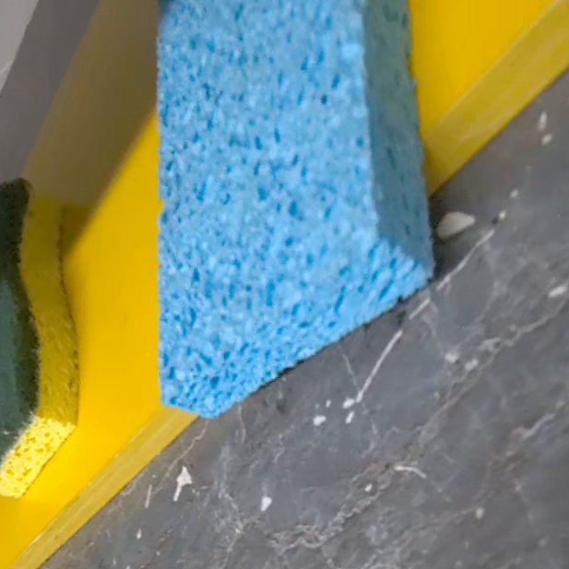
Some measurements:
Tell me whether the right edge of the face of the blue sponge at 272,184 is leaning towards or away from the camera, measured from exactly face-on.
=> Towards.
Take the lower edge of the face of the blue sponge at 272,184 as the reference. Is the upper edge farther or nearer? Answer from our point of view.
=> Farther.
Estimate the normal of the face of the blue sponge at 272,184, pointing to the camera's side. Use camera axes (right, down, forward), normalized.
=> [-0.75, -0.36, -0.55]
